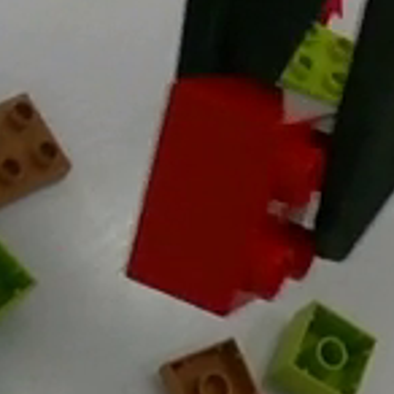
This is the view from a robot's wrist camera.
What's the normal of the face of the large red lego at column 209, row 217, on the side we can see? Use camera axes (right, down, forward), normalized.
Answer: (-0.34, 0.03, -0.94)
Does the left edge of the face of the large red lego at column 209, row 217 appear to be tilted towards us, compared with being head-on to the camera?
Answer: No
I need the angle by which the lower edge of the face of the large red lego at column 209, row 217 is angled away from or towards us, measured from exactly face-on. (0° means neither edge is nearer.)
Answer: Away by 3 degrees
